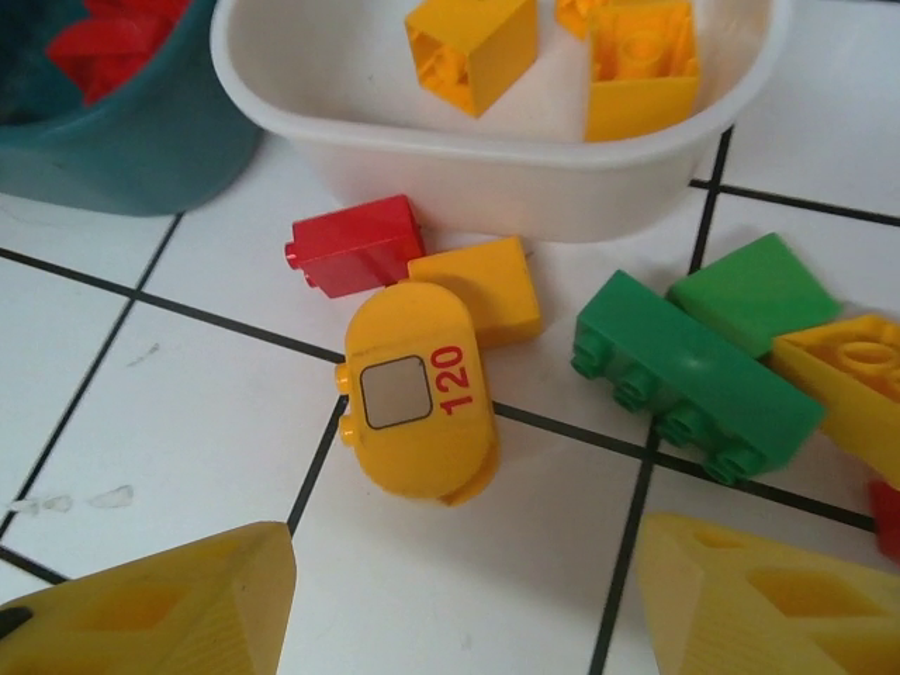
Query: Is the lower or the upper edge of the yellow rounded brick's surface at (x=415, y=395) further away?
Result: Upper
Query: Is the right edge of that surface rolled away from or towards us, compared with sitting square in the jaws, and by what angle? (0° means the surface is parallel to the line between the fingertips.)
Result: 7° towards
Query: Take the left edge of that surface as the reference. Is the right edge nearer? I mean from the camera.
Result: Yes
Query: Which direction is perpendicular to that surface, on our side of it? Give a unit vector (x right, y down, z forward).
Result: x=-0.15, y=-0.36, z=-0.92
